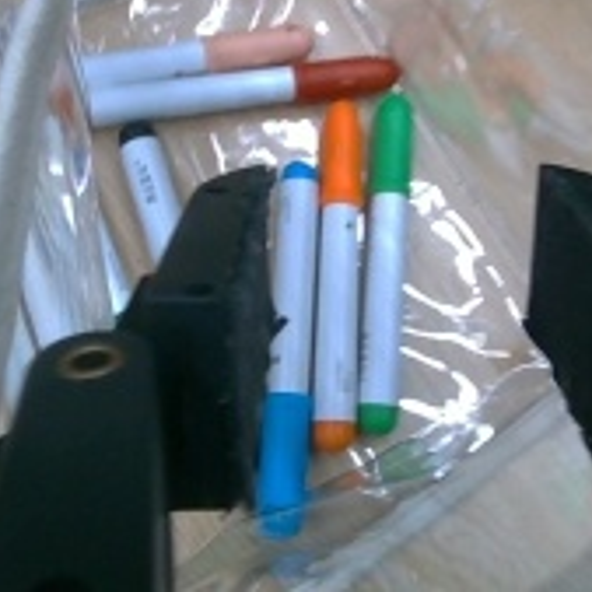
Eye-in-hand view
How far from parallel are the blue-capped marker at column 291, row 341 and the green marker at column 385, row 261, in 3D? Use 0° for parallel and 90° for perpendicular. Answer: 3 degrees
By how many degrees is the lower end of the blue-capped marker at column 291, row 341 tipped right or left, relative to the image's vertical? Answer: Left by 3 degrees
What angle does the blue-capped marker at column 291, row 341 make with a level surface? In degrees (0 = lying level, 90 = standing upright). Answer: 1 degree
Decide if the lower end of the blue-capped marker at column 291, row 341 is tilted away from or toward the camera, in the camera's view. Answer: Toward
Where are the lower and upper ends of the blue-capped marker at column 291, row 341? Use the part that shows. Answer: column 281, row 538 and column 300, row 162
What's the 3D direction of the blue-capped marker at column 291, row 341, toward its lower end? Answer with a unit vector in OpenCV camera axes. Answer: (-0.04, 0.96, -0.27)
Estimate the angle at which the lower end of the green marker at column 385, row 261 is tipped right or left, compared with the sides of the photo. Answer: Left by 3 degrees
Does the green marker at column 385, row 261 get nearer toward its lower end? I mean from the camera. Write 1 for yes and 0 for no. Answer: 1
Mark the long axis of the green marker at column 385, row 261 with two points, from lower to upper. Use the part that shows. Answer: column 376, row 433 and column 394, row 95
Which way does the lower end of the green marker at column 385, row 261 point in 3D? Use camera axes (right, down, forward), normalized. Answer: (-0.09, 0.97, -0.24)
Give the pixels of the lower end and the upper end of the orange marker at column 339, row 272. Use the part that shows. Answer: column 334, row 450 and column 343, row 103
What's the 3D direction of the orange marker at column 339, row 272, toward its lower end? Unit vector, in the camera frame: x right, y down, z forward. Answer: (-0.04, 0.97, -0.23)
